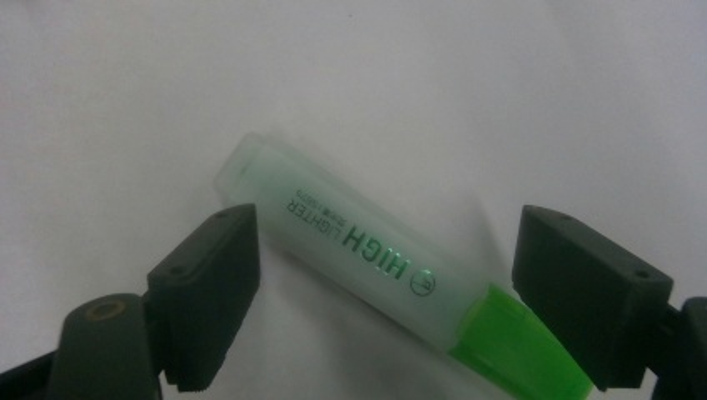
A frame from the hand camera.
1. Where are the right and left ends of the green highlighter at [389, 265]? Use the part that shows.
[584, 399] and [230, 155]
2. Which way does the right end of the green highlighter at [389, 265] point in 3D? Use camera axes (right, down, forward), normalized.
(0.82, 0.57, -0.02)
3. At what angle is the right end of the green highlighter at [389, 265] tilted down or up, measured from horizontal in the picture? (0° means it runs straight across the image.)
35° down
